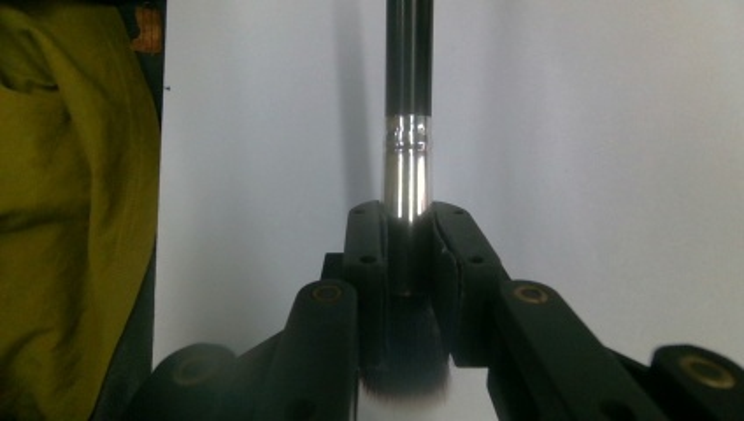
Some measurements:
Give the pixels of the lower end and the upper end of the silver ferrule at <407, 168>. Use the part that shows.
<404, 221> and <410, 114>
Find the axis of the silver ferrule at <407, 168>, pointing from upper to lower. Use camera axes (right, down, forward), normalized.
(-0.04, 0.97, 0.22)
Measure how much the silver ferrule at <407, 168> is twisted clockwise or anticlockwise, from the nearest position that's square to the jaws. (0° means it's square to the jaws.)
clockwise by 2 degrees
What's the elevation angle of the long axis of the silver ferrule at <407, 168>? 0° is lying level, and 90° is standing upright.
20 degrees
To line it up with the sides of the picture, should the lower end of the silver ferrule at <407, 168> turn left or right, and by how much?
turn it right by 3 degrees
